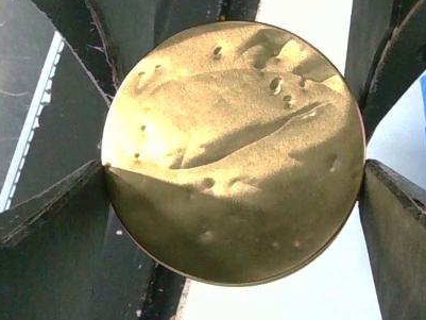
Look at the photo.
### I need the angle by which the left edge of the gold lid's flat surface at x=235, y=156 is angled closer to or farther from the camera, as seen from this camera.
4° farther

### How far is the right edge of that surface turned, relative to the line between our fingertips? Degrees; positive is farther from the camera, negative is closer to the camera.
-3

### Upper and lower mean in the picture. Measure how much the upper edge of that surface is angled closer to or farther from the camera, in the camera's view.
1° farther

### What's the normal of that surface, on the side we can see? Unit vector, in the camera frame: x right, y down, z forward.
x=-0.11, y=-0.01, z=-0.99

